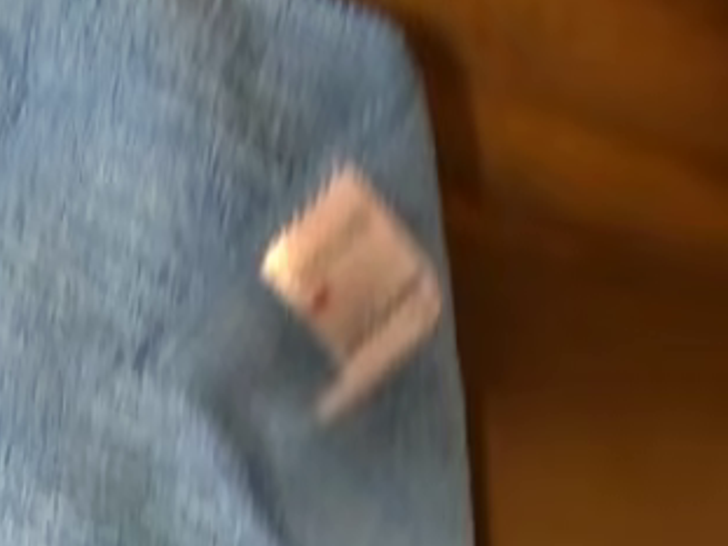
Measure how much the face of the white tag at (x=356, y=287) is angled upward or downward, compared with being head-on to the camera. Upward by 1 deg
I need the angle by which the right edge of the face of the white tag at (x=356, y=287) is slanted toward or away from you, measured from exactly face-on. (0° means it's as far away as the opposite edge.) Away from me by 1 deg
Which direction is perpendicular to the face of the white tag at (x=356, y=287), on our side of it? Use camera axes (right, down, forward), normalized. [0.03, -0.03, -1.00]
